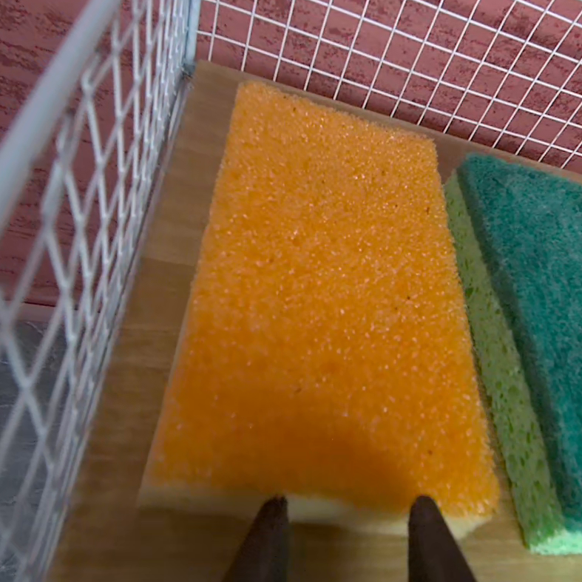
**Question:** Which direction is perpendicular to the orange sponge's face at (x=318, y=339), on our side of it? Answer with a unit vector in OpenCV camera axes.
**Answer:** (0.22, -0.56, -0.80)

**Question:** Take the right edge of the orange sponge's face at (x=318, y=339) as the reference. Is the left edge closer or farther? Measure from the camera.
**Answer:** closer

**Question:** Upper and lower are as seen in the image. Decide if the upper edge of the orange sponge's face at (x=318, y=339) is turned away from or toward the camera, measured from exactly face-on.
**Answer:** away

